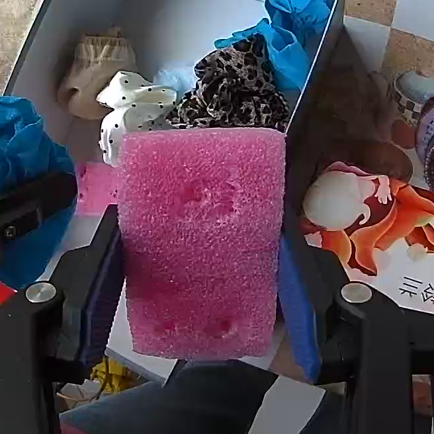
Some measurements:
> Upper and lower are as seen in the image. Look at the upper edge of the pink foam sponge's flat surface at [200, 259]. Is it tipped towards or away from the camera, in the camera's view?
towards the camera
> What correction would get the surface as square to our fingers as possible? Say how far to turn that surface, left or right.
turn it 2° right
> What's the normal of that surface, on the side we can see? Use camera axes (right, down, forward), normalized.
(0.02, 0.32, -0.95)
